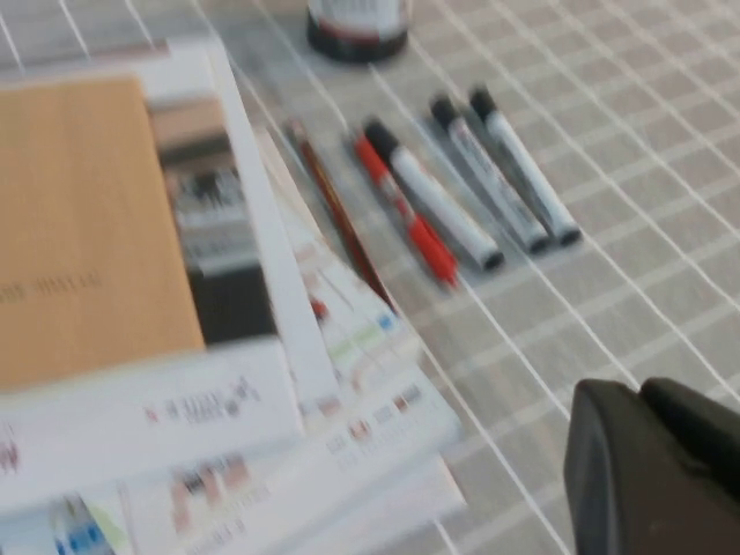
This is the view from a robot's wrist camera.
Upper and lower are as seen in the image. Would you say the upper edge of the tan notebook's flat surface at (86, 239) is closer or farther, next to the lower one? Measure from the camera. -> farther
